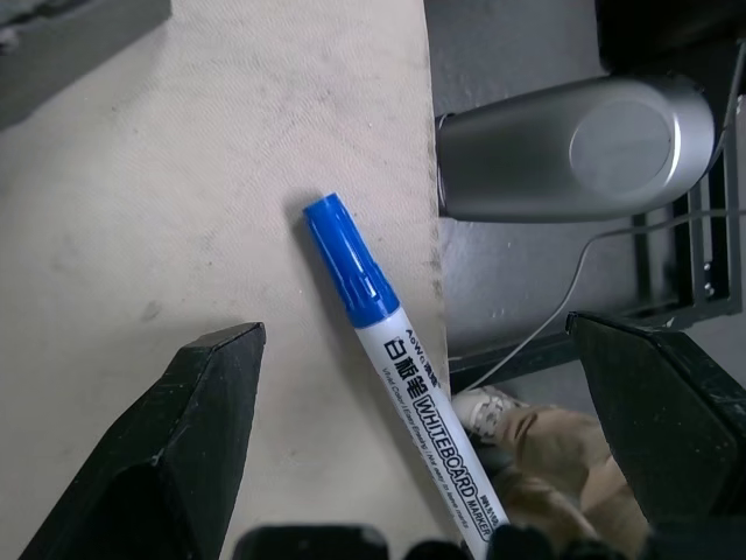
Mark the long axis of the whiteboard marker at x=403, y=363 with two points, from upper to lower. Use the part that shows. x=318, y=200 and x=500, y=550
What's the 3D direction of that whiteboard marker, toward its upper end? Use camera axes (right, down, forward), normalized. [-0.45, -0.88, -0.18]
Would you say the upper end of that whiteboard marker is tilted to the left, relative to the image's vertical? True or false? True.
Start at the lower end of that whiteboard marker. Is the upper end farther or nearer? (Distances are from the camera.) Nearer.
